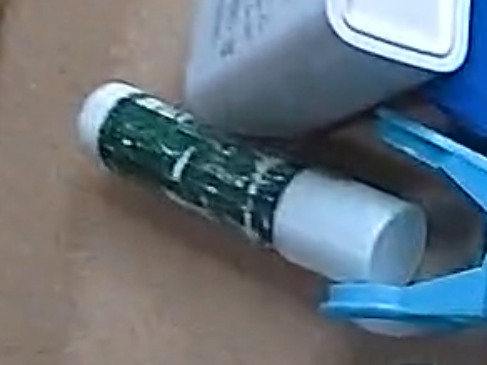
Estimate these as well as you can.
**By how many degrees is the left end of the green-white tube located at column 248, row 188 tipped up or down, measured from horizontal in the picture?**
up by 25°

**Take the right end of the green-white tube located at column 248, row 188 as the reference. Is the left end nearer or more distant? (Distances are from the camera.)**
more distant

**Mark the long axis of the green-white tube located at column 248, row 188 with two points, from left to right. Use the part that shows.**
column 81, row 108 and column 419, row 264

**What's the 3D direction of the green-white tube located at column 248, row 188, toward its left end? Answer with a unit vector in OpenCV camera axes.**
[-0.70, -0.31, 0.64]

